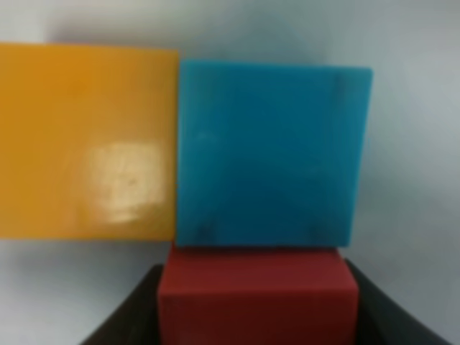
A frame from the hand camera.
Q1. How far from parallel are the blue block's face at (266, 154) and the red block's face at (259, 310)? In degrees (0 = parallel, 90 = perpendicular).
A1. 4°

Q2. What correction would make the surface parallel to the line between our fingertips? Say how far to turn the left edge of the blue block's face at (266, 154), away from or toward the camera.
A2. turn it 2° away from the camera

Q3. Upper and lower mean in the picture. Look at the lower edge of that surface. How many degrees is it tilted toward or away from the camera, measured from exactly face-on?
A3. 9° away

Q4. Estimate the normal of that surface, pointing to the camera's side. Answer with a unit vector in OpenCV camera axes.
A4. (0.06, 0.20, -0.98)

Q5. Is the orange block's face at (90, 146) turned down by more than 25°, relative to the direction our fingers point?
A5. no

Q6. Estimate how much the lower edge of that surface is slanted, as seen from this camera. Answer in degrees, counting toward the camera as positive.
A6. -6

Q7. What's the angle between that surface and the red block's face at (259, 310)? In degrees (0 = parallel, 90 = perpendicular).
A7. 7°

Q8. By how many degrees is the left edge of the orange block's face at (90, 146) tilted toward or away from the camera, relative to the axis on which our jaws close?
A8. 3° toward

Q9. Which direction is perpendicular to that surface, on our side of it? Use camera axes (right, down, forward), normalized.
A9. (0.07, 0.15, -0.99)

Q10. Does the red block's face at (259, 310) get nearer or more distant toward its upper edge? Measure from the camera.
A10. nearer

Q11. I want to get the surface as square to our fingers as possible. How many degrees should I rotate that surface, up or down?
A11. turn it 7° down

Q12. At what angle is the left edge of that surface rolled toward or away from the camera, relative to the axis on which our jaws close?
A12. 1° toward

